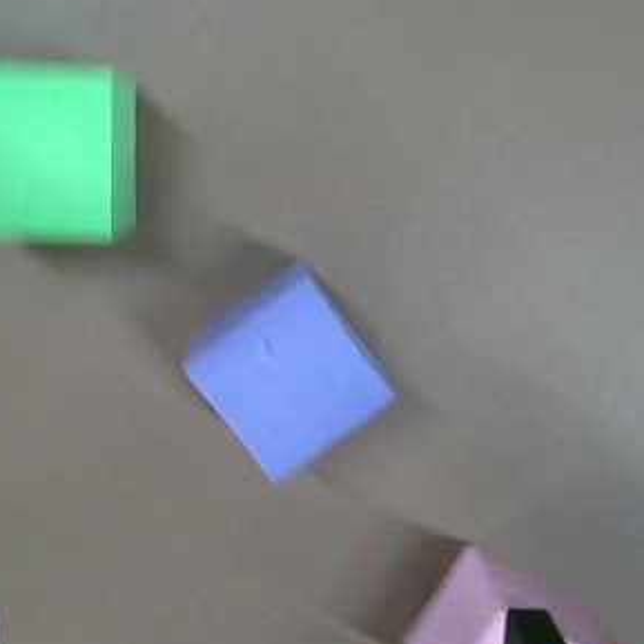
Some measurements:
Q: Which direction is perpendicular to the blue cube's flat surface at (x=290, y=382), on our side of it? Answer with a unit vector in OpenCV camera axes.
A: [0.10, 0.20, -0.98]
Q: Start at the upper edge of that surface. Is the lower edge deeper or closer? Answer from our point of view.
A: Deeper
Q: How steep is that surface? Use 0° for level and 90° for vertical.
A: 3°
